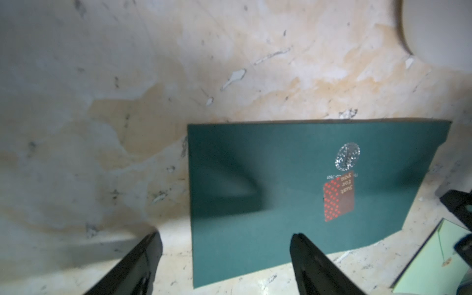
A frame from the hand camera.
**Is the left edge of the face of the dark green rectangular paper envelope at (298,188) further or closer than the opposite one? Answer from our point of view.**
Closer

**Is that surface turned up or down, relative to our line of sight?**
Down

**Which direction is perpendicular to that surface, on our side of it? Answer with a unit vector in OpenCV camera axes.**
[0.31, 0.31, -0.90]

